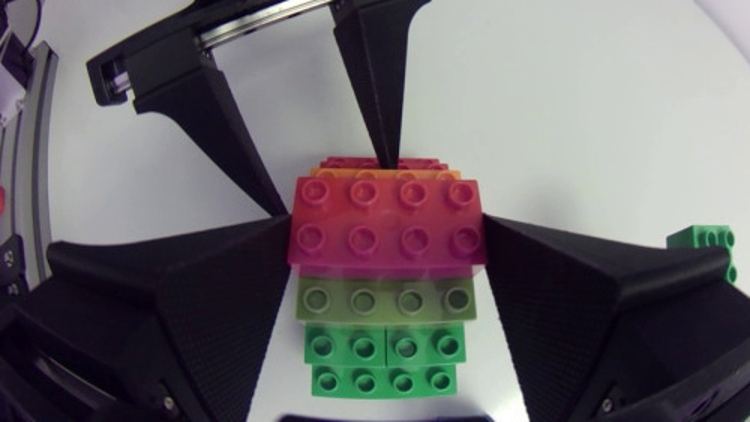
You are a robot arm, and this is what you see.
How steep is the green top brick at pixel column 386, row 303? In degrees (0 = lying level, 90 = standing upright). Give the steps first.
Ends: right column 474, row 299; left column 298, row 300
Axis, left to right (right, down, forward): [1.00, 0.01, 0.01]
Up: [-0.03, -0.28, -0.96]
Result: 3°

